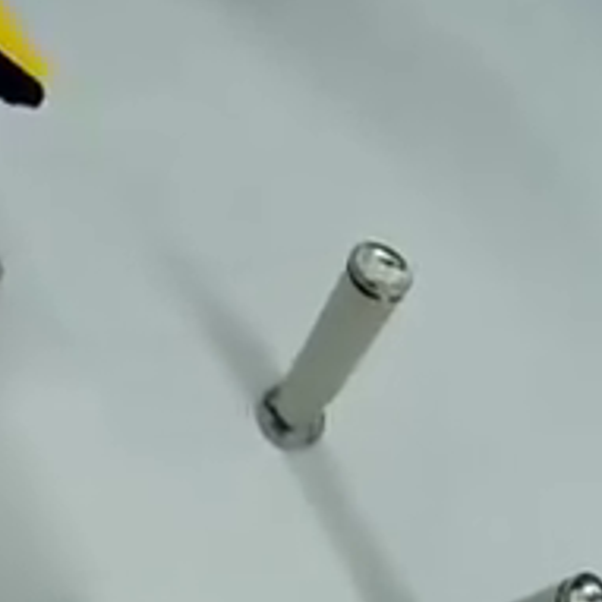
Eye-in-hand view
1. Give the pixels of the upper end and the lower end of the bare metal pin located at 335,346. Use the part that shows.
393,249 and 274,441
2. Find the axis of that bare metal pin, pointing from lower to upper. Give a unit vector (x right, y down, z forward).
(0.31, -0.60, -0.74)
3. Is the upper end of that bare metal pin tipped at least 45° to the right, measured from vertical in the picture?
nope
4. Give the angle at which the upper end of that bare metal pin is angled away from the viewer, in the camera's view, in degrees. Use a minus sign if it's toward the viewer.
-51
